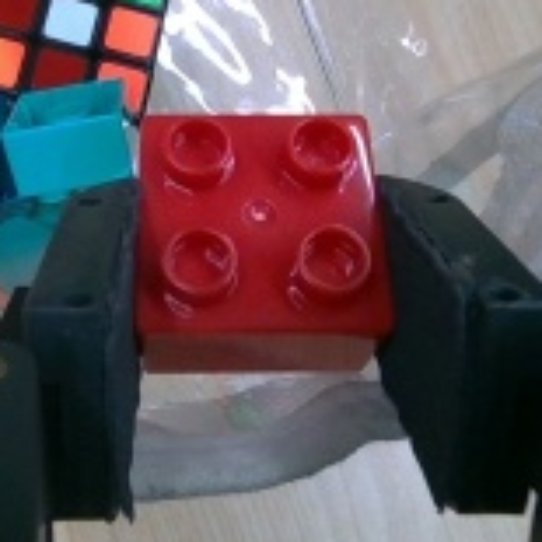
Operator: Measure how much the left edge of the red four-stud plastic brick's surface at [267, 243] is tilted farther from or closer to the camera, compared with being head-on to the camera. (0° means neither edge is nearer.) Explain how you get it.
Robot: Normal (right, down, forward): [0.05, -0.42, -0.91]
Result: 3 degrees closer
